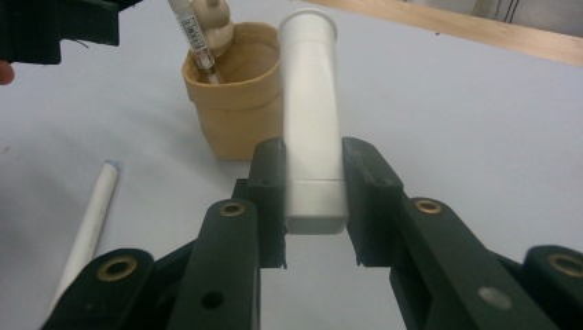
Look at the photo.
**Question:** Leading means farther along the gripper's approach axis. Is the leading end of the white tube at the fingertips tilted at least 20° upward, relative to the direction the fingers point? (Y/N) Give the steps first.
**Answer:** Ends: upper (307, 9); lower (315, 233)
Axis, lower to upper (right, down, forward): x=0.01, y=-0.87, z=0.49
Fingers: x=-0.01, y=-0.31, z=0.95
Result: Y

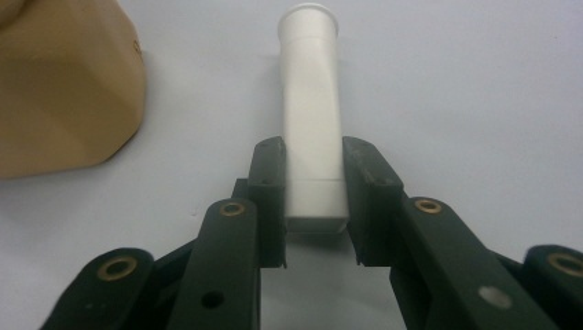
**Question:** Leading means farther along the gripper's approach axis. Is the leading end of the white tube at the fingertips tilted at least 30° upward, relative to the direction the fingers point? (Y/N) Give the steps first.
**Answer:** Ends: upper (302, 4); lower (319, 232)
Axis, lower to upper (right, down, forward): x=-0.04, y=-0.92, z=0.40
Fingers: x=-0.01, y=-0.31, z=0.95
Result: Y

